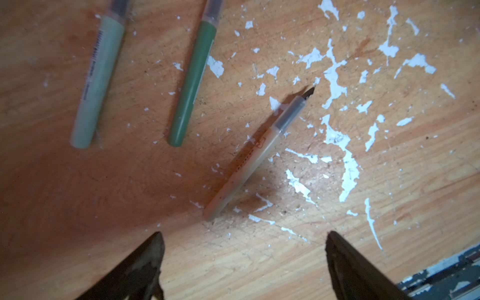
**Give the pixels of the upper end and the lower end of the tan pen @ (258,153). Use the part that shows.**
(313,86) and (205,218)

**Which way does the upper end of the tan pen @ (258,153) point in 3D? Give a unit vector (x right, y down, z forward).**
x=0.65, y=-0.76, z=-0.06

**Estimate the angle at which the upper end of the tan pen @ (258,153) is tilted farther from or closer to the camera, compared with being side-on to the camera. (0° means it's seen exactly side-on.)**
0°

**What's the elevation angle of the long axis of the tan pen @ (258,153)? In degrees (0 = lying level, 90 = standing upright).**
1°

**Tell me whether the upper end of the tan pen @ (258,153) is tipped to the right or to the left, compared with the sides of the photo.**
right

